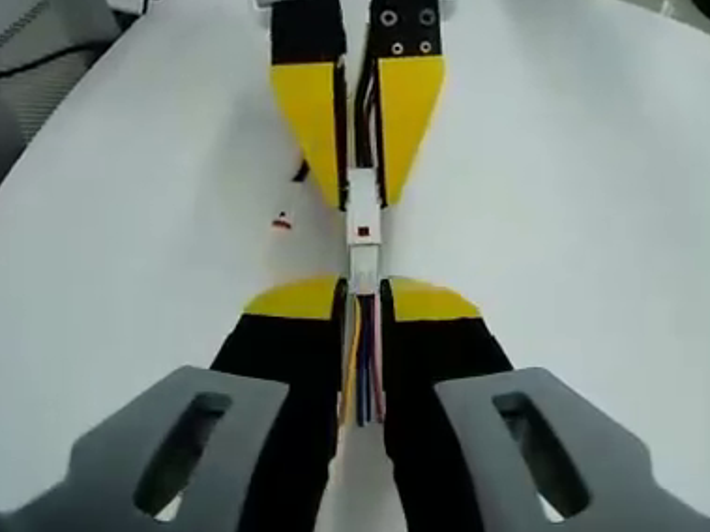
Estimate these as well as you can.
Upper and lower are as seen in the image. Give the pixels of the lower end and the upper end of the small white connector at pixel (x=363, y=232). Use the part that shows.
(x=365, y=295) and (x=362, y=169)
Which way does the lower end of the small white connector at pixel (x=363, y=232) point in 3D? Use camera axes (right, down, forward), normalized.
(0.03, 0.98, 0.19)
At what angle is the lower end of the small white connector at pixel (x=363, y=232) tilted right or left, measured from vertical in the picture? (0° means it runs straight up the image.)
right by 2 degrees
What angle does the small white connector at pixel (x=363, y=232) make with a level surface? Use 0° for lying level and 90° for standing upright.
35 degrees
